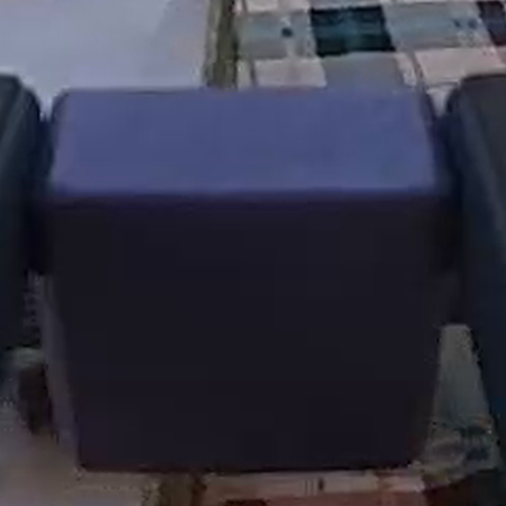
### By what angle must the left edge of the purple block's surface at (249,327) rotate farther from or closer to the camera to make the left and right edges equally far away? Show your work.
Normal (right, down, forward): (-0.03, 0.70, -0.72)
Result: turn it 3° closer to the camera

